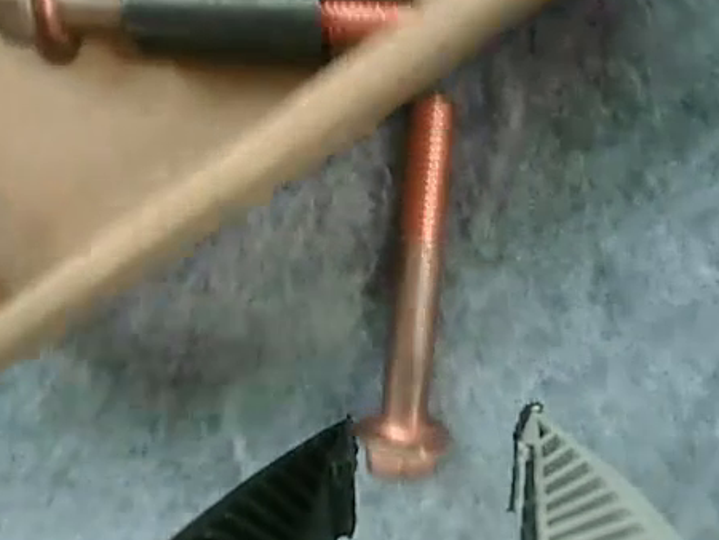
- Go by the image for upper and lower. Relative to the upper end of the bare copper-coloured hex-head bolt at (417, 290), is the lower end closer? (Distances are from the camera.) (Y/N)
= N
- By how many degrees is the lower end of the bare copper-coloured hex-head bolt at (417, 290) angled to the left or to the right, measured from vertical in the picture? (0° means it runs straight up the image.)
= To the left by 6°
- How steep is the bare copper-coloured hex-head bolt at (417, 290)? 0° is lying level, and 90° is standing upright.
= 4°
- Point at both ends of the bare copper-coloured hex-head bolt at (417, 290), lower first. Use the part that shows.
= (399, 478) and (436, 94)
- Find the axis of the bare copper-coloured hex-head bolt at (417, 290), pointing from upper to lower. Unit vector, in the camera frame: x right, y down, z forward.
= [-0.08, 0.99, 0.11]
